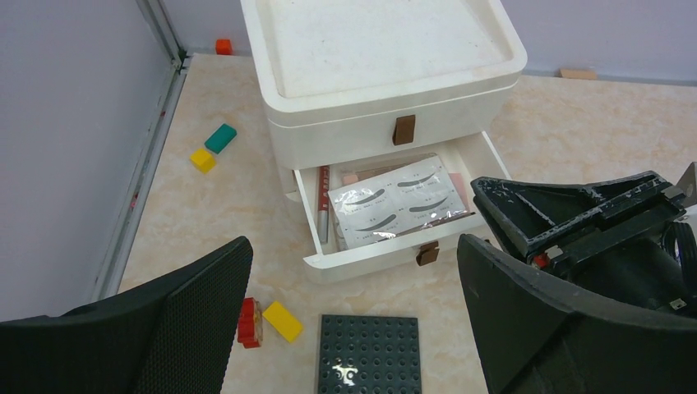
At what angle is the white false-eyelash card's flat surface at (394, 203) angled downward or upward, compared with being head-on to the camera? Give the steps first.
Normal (right, down, forward): x=-0.02, y=-0.39, z=-0.92
Result: upward by 22 degrees

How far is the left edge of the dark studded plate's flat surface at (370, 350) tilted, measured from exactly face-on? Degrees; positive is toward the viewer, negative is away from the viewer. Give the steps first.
Normal (right, down, forward): x=0.06, y=-0.46, z=-0.88
Result: 6

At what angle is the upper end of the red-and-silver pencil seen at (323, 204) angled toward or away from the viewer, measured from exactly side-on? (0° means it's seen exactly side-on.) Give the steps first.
Ends: upper (324, 166); lower (322, 243)
Axis, lower to upper (right, down, forward): x=-0.01, y=-0.91, z=0.42
Result: away from the viewer by 24 degrees

